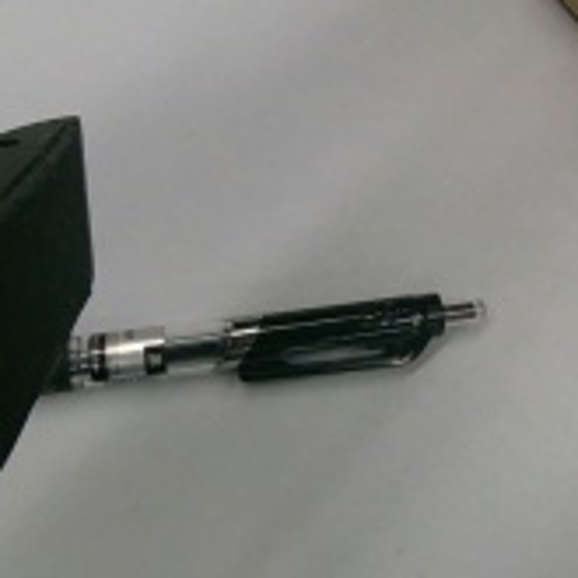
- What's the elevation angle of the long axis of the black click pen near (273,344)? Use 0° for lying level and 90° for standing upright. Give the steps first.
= Ends: left (50,366); right (487,322)
Axis, right to left (right, down, forward): x=-0.99, y=0.08, z=-0.14
Up: x=0.09, y=-0.23, z=-0.97
Result: 2 degrees.
